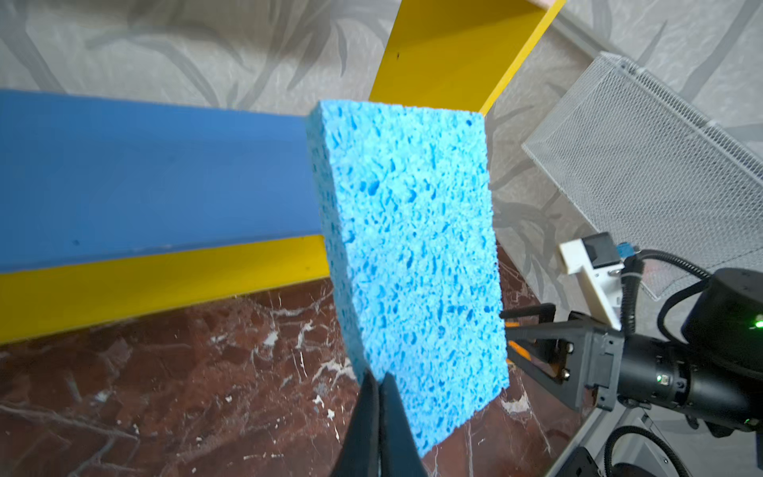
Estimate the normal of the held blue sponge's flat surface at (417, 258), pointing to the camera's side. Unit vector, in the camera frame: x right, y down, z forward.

[0.51, -0.01, -0.86]

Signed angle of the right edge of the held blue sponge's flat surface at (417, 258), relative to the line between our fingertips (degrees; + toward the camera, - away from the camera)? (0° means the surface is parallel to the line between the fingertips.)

-30

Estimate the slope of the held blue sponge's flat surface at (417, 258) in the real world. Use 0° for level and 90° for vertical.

33°

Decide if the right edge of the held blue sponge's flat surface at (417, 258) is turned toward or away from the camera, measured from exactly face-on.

away

